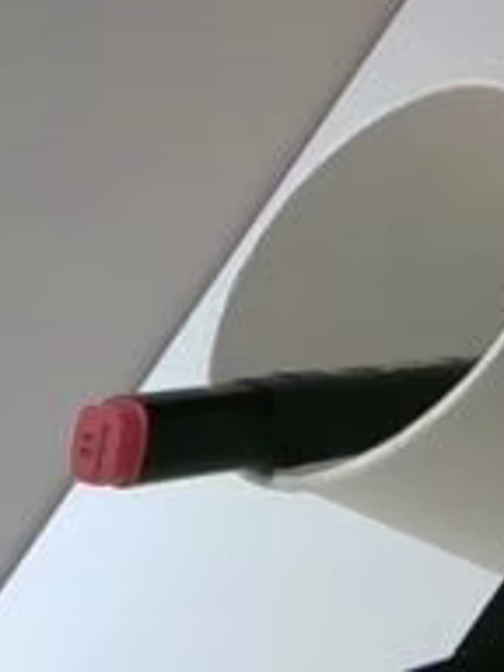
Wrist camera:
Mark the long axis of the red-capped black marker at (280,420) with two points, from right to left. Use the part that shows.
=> (472,392) and (71,450)
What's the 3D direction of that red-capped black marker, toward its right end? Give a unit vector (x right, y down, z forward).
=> x=0.78, y=-0.02, z=0.62
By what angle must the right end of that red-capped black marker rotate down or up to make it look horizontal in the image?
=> Turn it 8° down
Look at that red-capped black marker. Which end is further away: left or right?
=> Right
